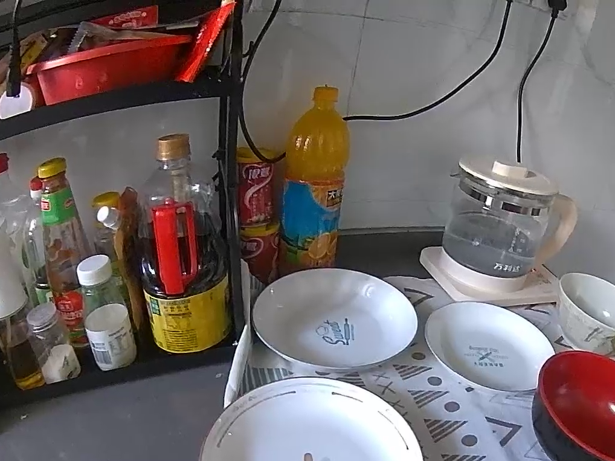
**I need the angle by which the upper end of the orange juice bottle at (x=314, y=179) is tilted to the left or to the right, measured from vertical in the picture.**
5 degrees right.

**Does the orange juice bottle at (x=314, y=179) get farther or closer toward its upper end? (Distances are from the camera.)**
Closer.

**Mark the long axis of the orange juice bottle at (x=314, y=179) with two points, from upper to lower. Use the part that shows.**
(x=324, y=85) and (x=308, y=275)

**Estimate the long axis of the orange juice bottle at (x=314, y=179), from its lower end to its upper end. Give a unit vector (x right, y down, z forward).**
(0.04, -0.94, -0.33)

